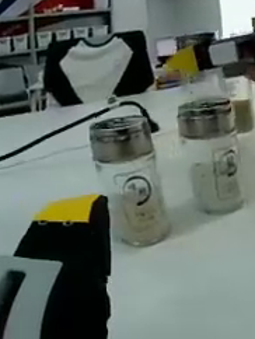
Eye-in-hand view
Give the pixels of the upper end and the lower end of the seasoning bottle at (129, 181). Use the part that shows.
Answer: (117, 116) and (146, 245)
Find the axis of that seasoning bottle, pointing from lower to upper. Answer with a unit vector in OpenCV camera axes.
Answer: (-0.17, -0.94, -0.29)
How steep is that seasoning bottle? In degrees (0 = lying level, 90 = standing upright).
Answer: 86°
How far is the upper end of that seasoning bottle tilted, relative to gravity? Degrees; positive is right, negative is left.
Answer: 2
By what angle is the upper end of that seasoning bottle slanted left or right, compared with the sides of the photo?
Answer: 13° left
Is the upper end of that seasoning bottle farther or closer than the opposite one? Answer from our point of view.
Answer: closer
